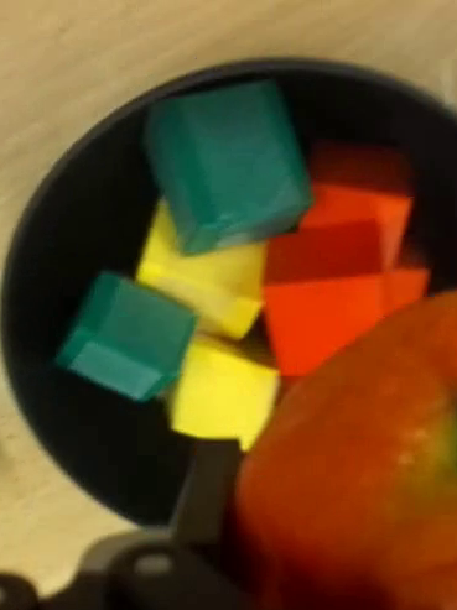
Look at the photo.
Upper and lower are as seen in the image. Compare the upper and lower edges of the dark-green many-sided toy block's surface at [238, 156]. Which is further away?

the upper edge

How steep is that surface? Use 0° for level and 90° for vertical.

35°

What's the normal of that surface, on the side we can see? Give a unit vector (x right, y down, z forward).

x=0.04, y=-0.16, z=-0.99

